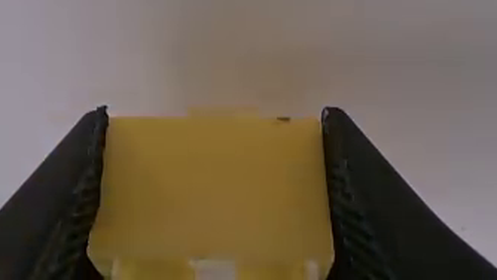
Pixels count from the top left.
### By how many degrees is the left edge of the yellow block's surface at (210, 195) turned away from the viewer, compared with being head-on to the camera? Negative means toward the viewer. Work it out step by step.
Normal (right, down, forward): x=-0.01, y=-0.30, z=-0.96
Result: 4

